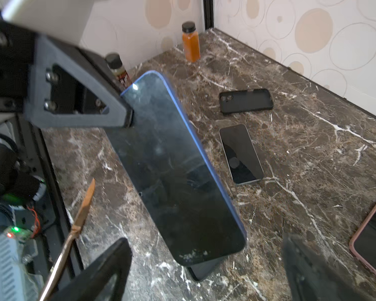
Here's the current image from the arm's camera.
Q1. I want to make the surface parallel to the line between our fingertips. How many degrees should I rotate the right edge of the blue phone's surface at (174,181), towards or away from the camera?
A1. turn it 16 degrees away from the camera

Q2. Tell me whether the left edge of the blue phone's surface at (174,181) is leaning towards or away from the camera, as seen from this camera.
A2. away

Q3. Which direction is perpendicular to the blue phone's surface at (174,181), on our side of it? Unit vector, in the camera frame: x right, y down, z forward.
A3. x=-0.38, y=0.20, z=-0.90

